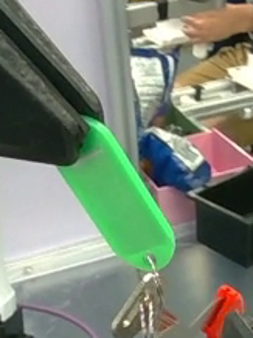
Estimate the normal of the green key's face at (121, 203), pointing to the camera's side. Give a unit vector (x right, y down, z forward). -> x=-0.46, y=0.41, z=-0.79
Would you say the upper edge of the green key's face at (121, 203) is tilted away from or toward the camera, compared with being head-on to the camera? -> Toward.
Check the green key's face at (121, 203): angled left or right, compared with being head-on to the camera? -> Left.
